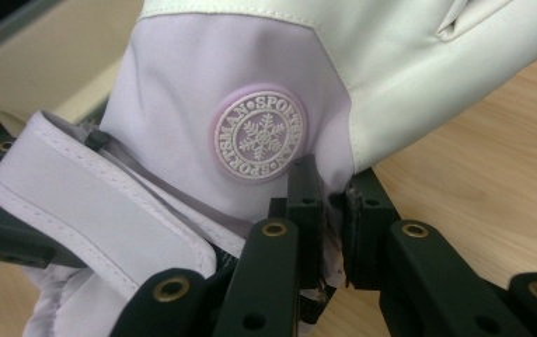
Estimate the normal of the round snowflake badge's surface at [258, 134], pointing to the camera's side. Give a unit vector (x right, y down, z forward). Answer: x=0.14, y=0.48, z=-0.87
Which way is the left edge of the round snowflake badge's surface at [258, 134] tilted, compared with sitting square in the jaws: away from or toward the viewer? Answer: Toward the viewer
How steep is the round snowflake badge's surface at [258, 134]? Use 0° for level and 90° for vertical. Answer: 62 deg
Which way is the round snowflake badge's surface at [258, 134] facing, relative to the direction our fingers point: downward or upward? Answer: Downward
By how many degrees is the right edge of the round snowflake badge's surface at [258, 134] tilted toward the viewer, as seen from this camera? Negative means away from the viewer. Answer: -7
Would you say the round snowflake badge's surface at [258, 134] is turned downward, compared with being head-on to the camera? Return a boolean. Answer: True
